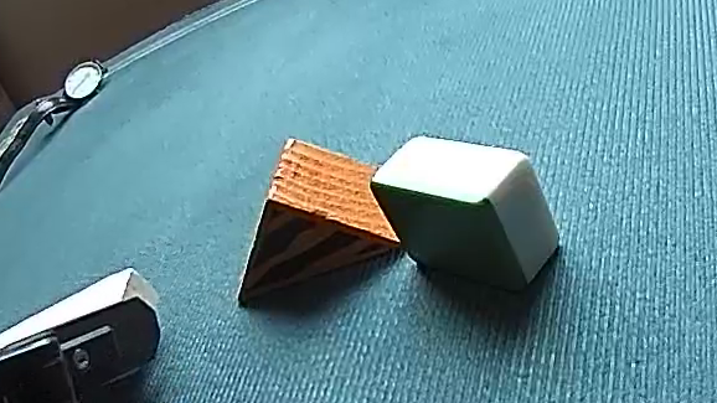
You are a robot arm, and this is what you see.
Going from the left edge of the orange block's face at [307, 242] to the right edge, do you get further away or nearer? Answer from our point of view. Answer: nearer
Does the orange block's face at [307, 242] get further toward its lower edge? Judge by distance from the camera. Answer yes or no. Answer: yes
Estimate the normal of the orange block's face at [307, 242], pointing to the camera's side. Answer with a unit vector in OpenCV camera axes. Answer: x=-0.14, y=0.58, z=-0.80
